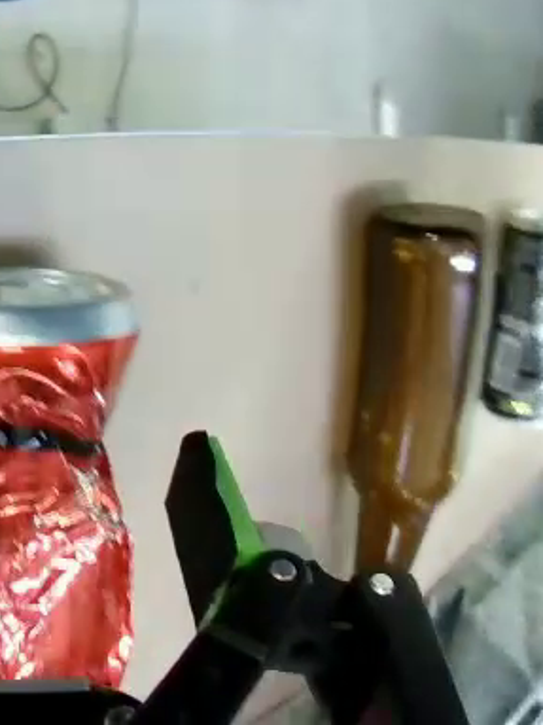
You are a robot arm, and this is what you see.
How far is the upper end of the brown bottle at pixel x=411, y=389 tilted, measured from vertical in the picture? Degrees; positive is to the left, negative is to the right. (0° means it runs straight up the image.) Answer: -5
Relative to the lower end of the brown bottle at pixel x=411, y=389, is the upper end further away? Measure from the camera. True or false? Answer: false
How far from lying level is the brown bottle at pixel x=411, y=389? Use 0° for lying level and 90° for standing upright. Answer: 2 deg
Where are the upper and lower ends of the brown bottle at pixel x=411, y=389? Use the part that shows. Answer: x=417, y=205 and x=383, y=572
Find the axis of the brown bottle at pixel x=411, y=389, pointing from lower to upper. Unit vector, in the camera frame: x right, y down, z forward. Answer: (0.00, -0.93, -0.36)
